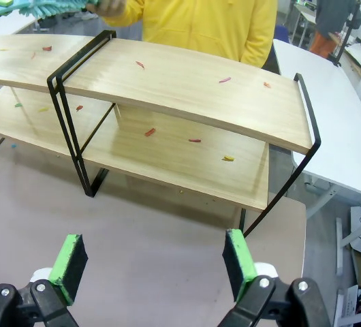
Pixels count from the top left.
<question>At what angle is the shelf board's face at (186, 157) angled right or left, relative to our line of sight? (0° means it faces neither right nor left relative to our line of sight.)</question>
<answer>right by 10 degrees</answer>
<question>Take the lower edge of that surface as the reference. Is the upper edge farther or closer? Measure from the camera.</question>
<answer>farther</answer>
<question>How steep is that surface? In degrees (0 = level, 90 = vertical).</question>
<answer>2 degrees</answer>
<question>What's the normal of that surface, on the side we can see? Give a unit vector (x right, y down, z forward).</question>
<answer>[0.12, -0.62, -0.78]</answer>
